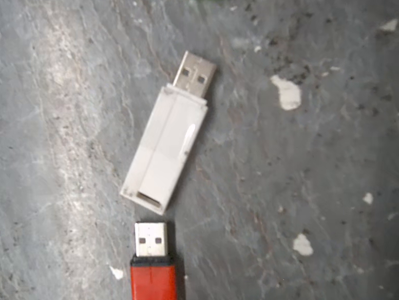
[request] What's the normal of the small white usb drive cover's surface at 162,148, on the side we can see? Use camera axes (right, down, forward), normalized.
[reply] [0.01, 0.02, -1.00]
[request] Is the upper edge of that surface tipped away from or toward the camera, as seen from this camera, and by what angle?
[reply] Toward the camera by 1 deg
